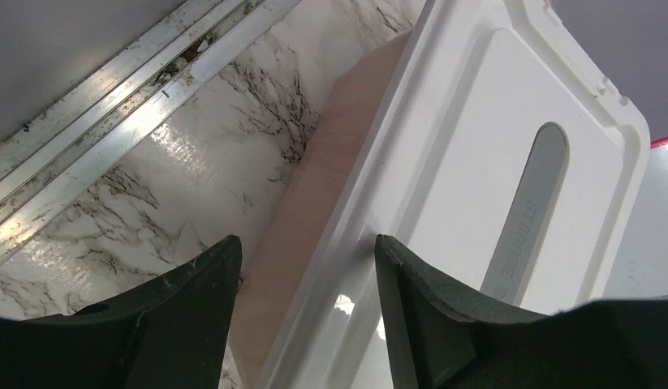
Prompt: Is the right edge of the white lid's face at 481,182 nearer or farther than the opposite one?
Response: Farther

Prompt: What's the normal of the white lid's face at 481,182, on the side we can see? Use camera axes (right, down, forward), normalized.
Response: (0.42, 0.01, -0.91)

